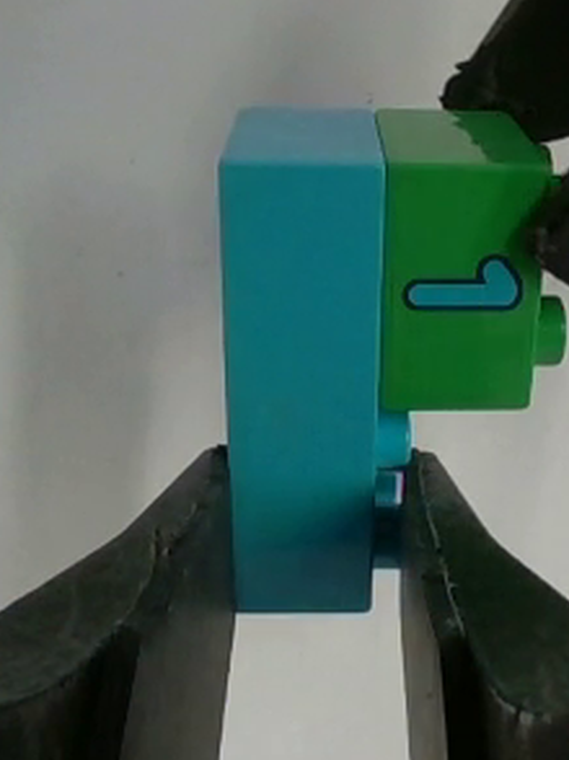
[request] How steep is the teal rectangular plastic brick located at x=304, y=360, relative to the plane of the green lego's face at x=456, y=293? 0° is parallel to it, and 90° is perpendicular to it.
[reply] 1 degree
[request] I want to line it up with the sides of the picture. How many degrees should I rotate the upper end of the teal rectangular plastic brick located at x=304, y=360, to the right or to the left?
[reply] 0 degrees
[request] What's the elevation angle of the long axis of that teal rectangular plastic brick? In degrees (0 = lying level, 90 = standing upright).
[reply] 4 degrees
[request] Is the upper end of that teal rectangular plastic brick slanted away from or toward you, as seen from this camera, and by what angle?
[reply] toward me by 27 degrees
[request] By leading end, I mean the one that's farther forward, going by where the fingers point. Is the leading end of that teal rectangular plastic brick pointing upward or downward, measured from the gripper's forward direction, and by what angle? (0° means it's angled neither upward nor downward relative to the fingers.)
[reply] upward by 64 degrees
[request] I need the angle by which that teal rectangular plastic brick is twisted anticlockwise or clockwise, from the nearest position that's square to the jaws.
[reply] clockwise by 1 degree
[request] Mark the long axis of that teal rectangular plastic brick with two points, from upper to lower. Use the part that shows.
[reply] x=303, y=110 and x=306, y=611
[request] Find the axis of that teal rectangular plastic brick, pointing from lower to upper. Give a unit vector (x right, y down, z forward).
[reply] [-0.01, -0.90, -0.44]
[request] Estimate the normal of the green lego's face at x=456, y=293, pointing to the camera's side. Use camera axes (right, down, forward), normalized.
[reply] [0.01, 0.42, -0.91]
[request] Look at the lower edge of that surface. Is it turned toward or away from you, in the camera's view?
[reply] away from me
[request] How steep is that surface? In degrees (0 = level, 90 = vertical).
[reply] 39 degrees
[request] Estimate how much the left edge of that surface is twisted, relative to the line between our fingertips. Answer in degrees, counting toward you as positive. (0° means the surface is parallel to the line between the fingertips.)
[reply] 5
